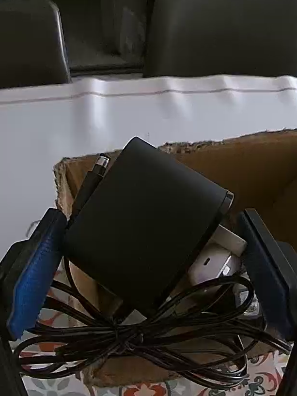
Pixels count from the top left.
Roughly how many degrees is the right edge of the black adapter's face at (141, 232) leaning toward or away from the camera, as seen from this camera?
Toward the camera by 7 degrees.
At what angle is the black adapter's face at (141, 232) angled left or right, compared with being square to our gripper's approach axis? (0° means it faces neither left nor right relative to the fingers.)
Left by 7 degrees.
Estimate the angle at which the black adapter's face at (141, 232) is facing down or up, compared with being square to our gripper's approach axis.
Up by 29 degrees.
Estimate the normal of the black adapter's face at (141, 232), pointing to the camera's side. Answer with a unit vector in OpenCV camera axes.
(-0.10, -0.04, -0.99)
